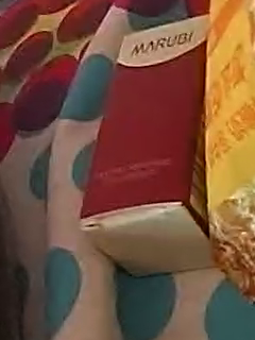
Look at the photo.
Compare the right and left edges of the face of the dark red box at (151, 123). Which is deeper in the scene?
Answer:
the left edge
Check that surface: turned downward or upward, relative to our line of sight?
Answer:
upward
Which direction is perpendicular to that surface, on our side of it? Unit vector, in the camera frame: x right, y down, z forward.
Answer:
(-0.53, -0.53, -0.66)
